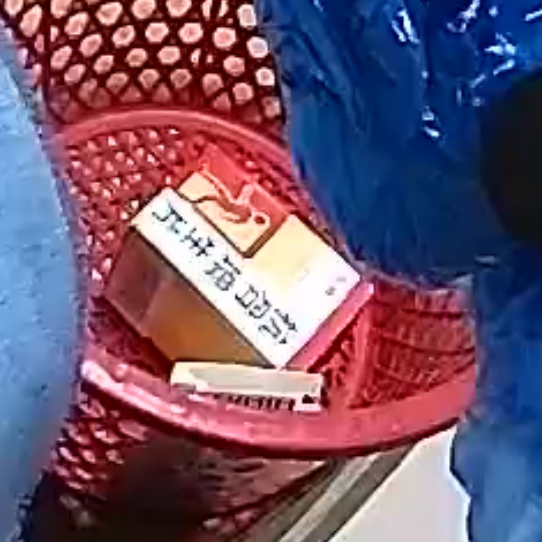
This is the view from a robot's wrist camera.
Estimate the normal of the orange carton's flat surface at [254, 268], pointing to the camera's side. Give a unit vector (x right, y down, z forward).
x=0.25, y=-0.46, z=-0.85

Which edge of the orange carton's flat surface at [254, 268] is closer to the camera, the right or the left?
Left.

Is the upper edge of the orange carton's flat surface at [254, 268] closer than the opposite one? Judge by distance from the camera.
No.

